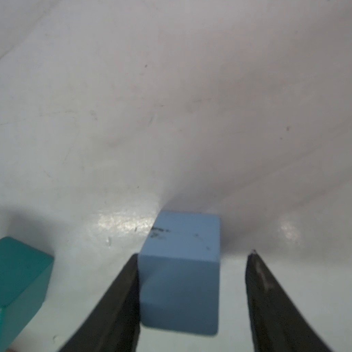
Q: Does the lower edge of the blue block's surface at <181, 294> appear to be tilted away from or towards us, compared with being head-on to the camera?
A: away from us
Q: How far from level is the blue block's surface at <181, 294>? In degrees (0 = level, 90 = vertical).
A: 5°
